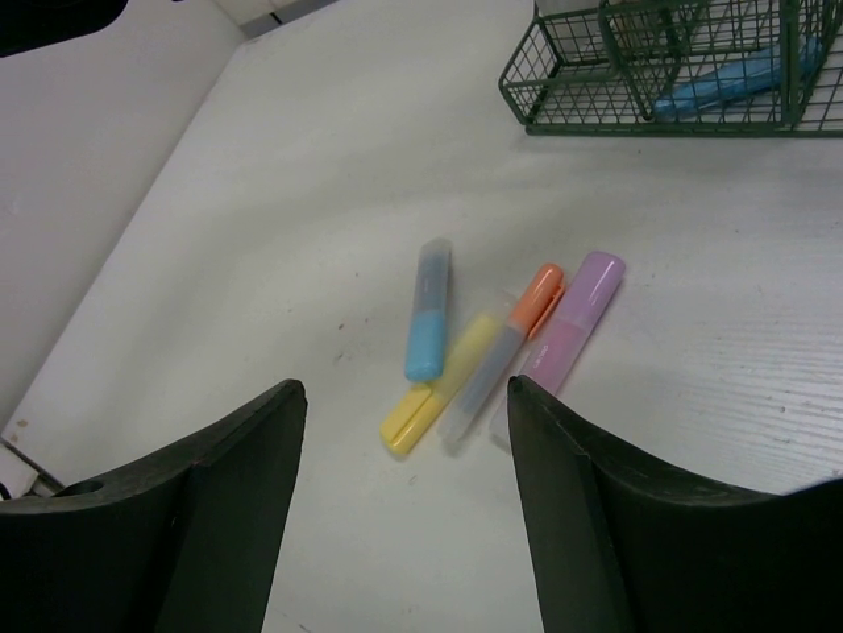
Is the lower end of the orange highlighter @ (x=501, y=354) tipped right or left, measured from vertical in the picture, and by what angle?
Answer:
Left by 35°
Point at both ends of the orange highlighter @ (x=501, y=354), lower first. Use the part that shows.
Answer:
(x=442, y=440) and (x=560, y=268)
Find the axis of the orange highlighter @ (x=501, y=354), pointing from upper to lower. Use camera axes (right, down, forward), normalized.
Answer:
(-0.57, 0.82, 0.01)
